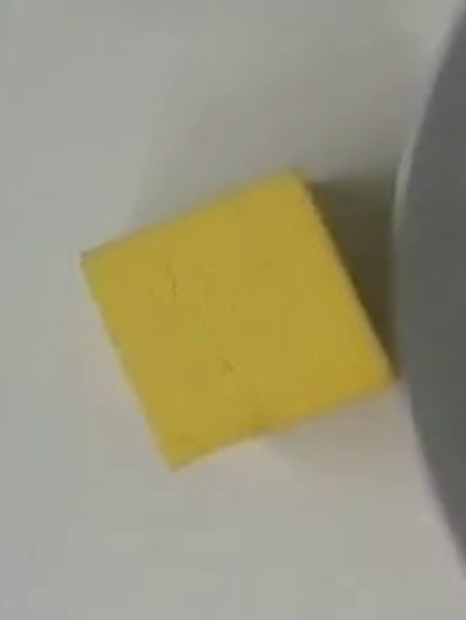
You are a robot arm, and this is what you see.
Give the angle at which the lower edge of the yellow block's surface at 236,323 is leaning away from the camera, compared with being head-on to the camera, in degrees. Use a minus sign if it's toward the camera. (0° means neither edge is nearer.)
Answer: -1
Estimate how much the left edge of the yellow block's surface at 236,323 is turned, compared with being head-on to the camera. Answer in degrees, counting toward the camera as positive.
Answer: -6
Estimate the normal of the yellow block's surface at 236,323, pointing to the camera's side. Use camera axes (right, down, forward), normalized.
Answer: x=-0.10, y=-0.01, z=-0.99
